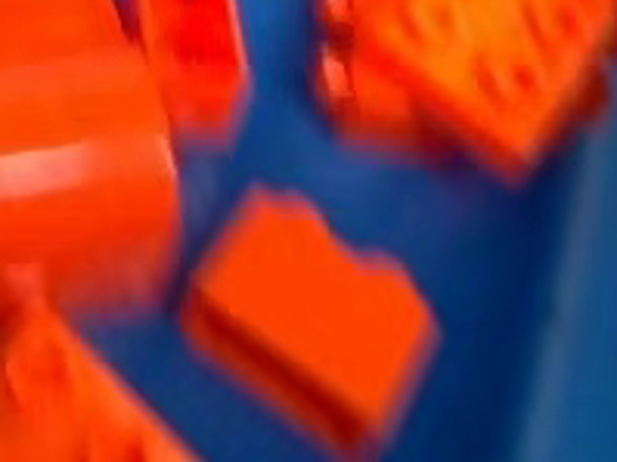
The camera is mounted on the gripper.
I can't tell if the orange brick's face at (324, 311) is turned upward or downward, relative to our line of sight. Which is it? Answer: Up.
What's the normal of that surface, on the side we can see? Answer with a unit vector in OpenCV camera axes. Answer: x=0.19, y=-0.44, z=-0.88
